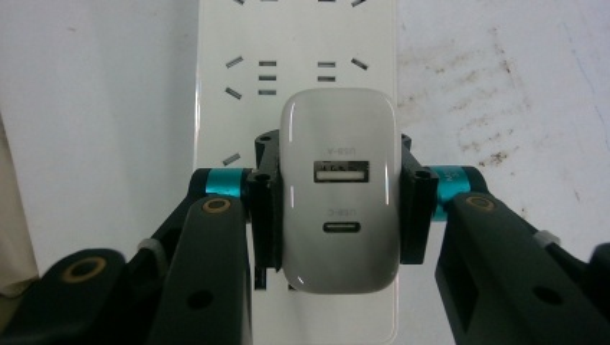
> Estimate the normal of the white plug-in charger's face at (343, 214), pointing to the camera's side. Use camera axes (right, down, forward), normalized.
[-0.02, 0.02, -1.00]
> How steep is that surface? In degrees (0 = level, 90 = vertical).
5 degrees
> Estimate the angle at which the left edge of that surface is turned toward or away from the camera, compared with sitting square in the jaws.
Away from the camera by 2 degrees
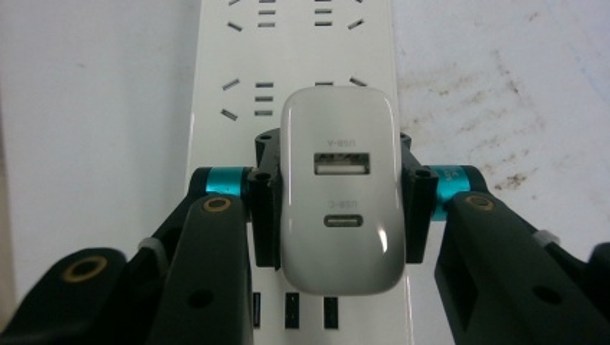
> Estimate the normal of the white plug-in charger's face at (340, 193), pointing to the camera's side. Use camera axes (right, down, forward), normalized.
[-0.01, -0.17, -0.99]
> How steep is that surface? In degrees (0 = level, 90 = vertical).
3 degrees
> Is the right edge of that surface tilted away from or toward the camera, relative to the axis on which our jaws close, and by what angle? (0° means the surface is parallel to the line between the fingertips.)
Toward the camera by 1 degree
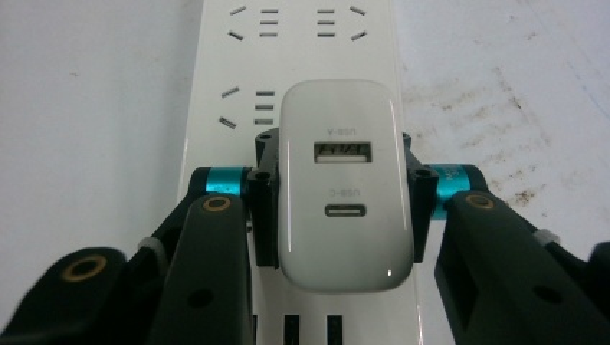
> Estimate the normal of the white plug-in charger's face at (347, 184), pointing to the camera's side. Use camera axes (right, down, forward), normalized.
[-0.04, -0.30, -0.95]
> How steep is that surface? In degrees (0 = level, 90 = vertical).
2 degrees
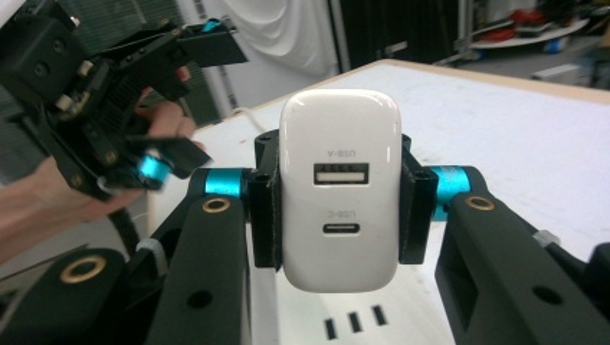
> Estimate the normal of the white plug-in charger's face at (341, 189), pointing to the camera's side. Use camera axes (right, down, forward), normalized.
[-0.04, 0.12, -0.99]
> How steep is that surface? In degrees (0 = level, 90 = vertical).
66 degrees
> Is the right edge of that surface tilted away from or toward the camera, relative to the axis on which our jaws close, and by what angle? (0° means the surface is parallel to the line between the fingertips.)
Toward the camera by 2 degrees
